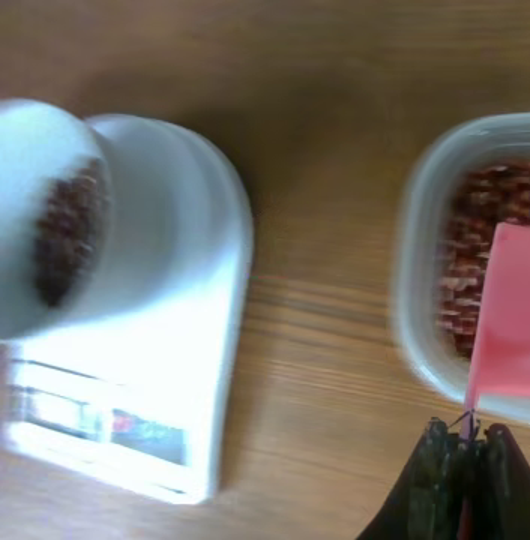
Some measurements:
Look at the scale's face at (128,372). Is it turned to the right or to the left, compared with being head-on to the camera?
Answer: to the left
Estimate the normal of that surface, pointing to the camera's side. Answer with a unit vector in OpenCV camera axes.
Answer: x=-0.63, y=0.04, z=-0.78
